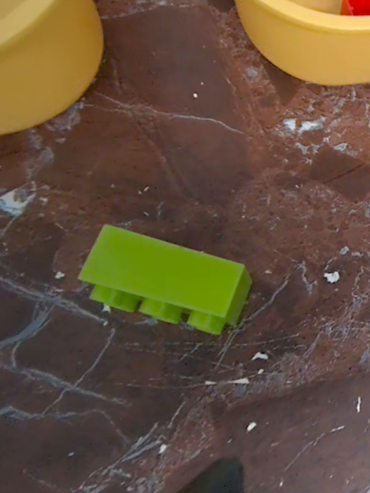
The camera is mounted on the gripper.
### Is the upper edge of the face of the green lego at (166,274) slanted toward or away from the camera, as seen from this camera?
away

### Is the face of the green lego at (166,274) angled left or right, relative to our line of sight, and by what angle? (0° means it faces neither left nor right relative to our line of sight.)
left by 13 degrees

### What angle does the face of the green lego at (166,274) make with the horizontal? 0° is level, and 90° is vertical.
1 degree

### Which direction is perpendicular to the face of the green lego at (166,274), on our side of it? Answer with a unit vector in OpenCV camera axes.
[-0.19, -0.24, -0.95]

